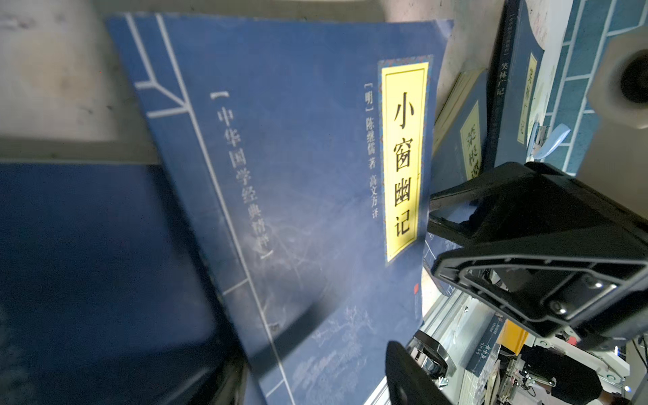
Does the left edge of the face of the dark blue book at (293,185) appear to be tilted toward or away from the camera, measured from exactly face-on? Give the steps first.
Normal (right, down, forward): [0.64, 0.17, -0.75]
Result: Toward.

